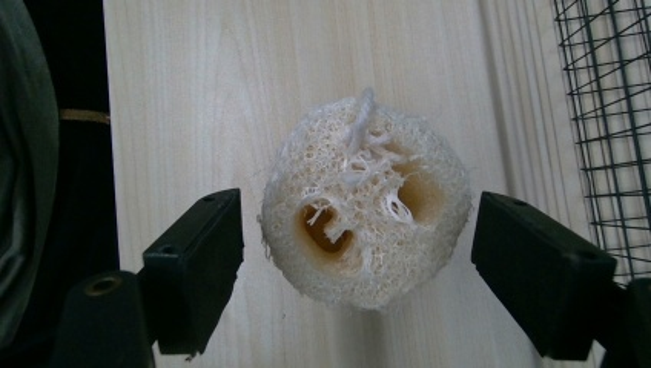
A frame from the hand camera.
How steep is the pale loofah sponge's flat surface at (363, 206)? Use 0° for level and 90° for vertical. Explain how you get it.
Normal (right, down, forward): [0.02, 0.12, -0.99]
Up: [-0.06, -0.08, -1.00]
Result: 12 deg.
